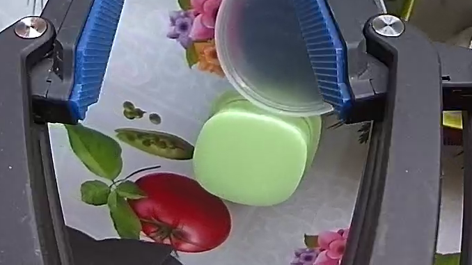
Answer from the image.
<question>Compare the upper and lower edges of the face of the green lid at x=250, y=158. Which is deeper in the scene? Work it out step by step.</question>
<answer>Normal (right, down, forward): x=-0.24, y=0.35, z=-0.90
Result: lower</answer>
